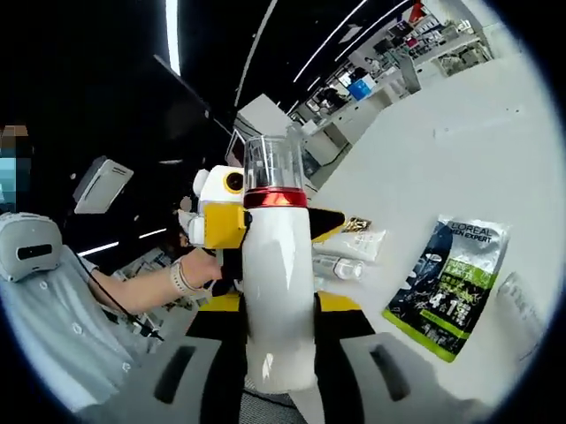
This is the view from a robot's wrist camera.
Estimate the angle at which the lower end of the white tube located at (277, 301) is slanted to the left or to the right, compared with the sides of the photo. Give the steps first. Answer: Ends: lower (279, 392); upper (276, 207)
Result: 1° right
